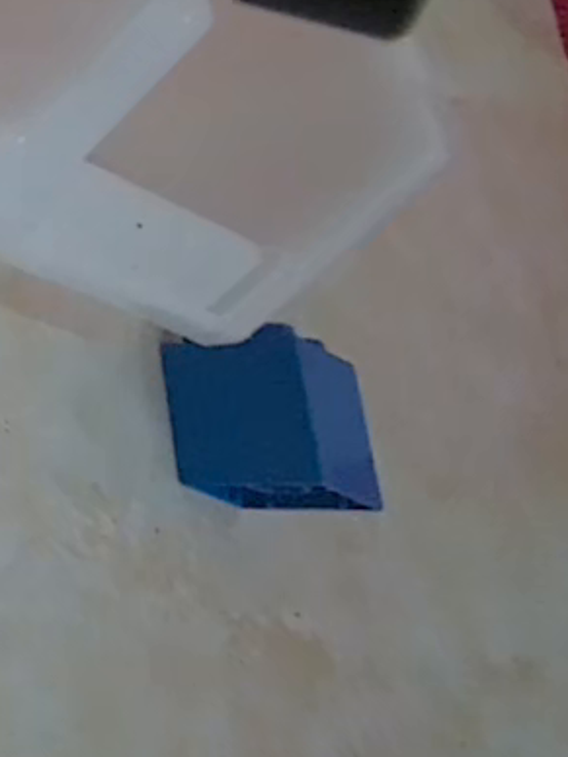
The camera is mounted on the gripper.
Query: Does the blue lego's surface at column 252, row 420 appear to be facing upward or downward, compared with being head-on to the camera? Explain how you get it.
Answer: Normal (right, down, forward): [-0.41, -0.17, -0.90]
Result: Up.
